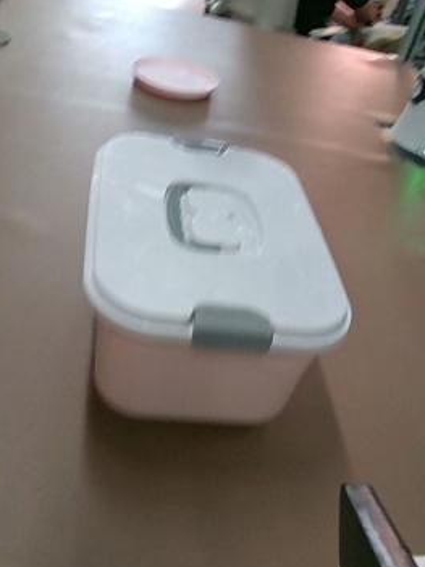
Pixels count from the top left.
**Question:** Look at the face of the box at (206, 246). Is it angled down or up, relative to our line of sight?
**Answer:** Up

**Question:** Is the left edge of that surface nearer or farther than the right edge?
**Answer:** Nearer

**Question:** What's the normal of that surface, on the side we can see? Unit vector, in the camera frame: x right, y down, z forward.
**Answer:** [0.23, -0.77, -0.60]

